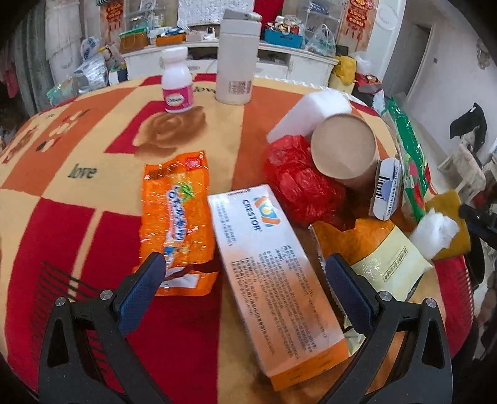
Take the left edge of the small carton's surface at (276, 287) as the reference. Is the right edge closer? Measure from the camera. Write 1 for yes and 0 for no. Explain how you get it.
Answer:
Normal (right, down, forward): (0.11, -0.59, -0.80)
Result: 0
